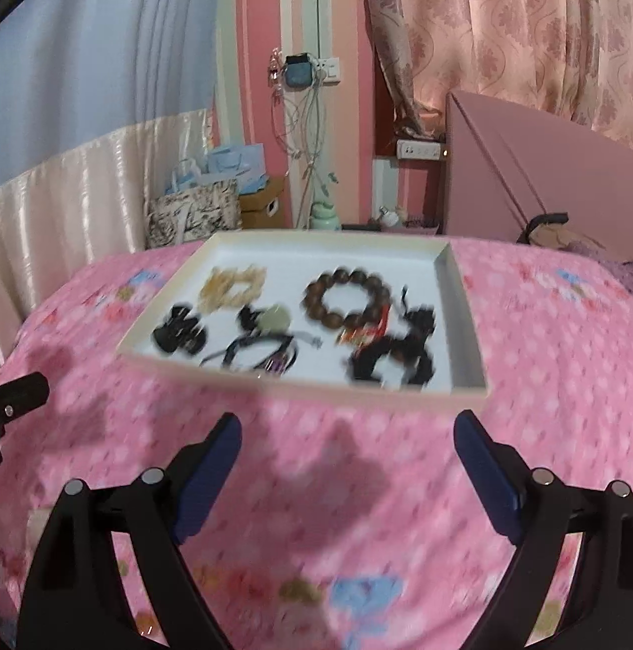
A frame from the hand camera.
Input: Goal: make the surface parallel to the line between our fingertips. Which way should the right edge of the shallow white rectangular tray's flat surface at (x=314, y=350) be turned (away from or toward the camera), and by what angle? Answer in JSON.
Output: {"turn": "away", "degrees": 1}
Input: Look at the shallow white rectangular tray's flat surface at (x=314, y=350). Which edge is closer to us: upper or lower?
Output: lower
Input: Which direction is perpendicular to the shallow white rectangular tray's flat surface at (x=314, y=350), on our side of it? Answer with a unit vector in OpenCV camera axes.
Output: x=-0.07, y=-0.74, z=-0.67
